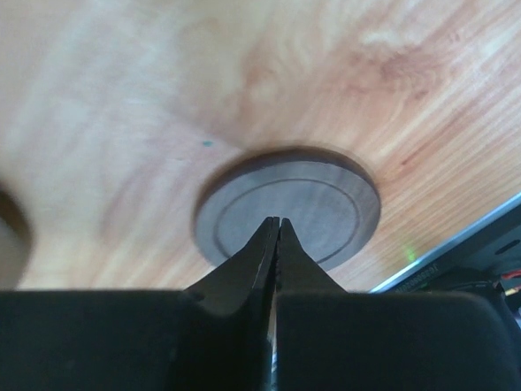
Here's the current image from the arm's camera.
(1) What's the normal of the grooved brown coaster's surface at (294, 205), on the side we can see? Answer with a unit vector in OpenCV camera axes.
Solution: (0.07, 0.71, -0.70)
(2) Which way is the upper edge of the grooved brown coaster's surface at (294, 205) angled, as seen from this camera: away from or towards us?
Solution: Towards
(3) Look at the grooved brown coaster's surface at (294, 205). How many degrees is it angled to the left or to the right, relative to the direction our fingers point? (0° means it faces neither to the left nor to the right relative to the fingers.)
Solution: Right by 8 degrees
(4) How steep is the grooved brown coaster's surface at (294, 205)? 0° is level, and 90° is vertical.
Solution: 1 degree
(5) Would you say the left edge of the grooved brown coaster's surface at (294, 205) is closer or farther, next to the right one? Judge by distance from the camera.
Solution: Closer
